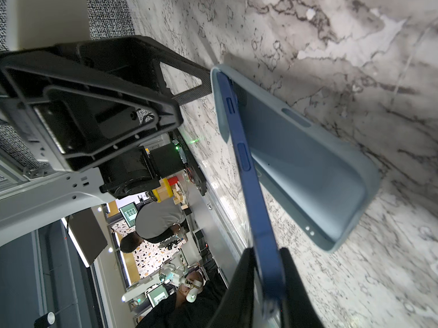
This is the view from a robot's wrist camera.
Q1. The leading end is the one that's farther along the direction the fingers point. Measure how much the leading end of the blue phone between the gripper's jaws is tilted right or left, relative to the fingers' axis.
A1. 17 degrees left

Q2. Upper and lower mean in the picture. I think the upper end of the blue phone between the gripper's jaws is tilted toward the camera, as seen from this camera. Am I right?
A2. No

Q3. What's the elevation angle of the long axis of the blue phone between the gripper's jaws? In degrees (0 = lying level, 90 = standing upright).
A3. 21 degrees

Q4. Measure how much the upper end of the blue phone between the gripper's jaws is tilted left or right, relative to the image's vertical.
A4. 14 degrees left

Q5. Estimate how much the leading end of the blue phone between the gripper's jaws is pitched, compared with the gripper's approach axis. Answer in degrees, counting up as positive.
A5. 24

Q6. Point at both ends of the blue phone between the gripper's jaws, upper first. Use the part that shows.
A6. 221,71 and 281,311

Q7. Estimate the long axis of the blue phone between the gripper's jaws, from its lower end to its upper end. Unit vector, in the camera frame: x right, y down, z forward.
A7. x=-0.13, y=-0.79, z=0.60

